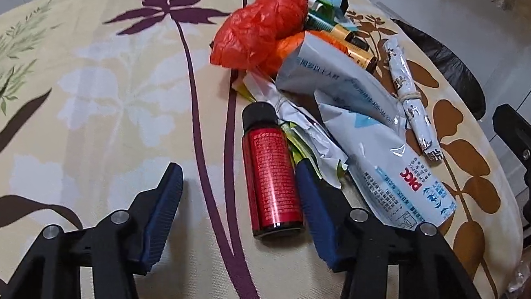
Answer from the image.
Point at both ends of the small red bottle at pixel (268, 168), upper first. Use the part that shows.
(255, 102) and (280, 234)
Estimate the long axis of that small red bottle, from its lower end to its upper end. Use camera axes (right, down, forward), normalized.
[-0.17, -0.86, 0.48]
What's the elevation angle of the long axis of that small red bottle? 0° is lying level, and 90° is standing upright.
1 degree
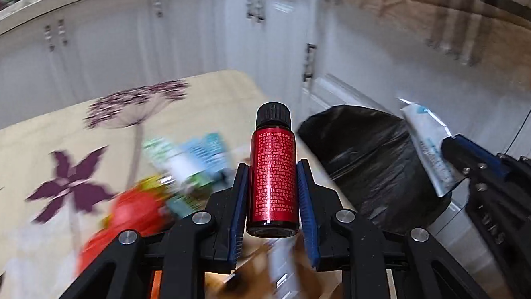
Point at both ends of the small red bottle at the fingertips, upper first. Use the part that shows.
(270, 102) and (275, 238)
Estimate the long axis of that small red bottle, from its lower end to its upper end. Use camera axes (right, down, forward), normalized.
[-0.01, -0.82, 0.58]
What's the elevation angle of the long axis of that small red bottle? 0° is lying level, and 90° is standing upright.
9 degrees
